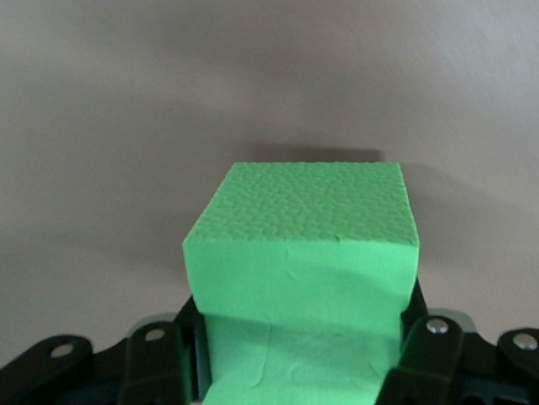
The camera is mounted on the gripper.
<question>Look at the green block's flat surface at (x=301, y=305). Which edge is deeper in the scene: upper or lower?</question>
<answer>Lower</answer>
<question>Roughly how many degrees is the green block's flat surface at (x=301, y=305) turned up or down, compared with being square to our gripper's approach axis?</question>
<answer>8 degrees down</answer>
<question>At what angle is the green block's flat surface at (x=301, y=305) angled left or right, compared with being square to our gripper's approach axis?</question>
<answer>1 degree left</answer>
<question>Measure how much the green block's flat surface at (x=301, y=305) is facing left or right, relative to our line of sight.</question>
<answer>5 degrees left</answer>
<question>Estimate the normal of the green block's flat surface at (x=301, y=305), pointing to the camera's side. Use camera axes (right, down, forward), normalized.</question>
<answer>(-0.14, 0.43, -0.89)</answer>
